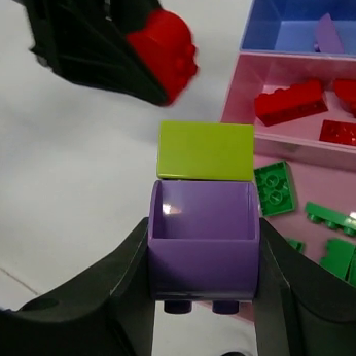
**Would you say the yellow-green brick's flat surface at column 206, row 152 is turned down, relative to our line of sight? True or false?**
false

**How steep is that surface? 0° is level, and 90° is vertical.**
30°

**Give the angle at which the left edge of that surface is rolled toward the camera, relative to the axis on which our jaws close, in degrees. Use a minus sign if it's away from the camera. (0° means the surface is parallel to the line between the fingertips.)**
3

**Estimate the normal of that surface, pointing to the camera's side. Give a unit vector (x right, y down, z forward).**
(-0.02, -0.19, -0.98)

